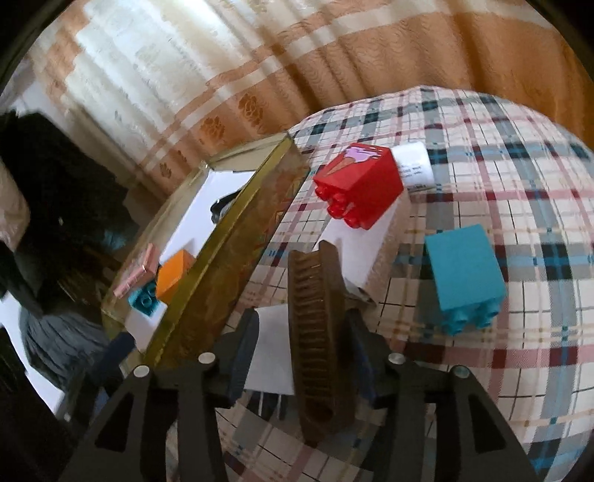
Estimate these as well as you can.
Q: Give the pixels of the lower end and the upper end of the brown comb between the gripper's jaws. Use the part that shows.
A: (329, 444) and (310, 242)
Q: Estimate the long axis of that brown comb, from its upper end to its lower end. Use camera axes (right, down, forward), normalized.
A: x=0.07, y=0.87, z=-0.49
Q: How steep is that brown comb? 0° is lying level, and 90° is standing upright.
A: 14°.
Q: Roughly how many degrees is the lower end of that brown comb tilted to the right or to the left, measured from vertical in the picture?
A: 5° right.
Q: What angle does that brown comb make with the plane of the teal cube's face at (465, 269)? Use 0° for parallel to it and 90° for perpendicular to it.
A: 13°.
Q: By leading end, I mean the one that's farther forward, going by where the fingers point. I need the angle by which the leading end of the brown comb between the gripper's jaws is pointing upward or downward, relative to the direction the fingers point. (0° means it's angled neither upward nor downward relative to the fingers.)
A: 50° up.
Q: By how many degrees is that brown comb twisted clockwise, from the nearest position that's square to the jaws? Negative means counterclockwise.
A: -6
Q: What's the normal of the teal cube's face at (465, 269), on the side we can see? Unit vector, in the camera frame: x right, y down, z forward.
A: x=-0.51, y=-0.57, z=-0.64
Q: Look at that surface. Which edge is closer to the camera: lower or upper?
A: Lower.
